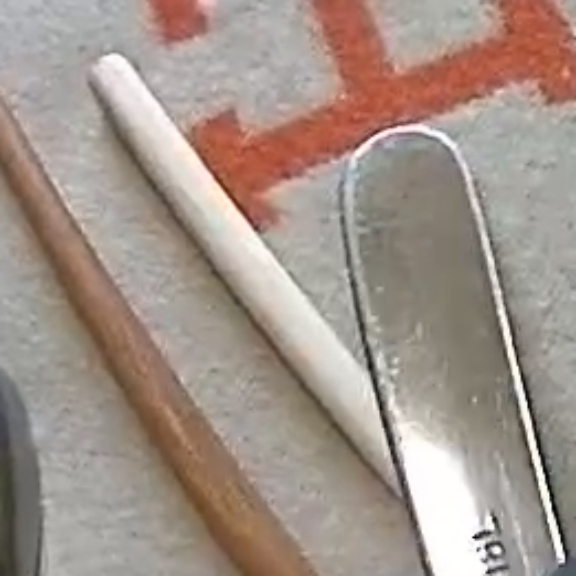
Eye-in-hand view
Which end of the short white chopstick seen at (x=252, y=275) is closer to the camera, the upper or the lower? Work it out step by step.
Ends: upper (x=99, y=58); lower (x=417, y=483)
Axis, lower to upper (right, down, forward): x=-0.56, y=-0.72, z=0.42
Result: Lower

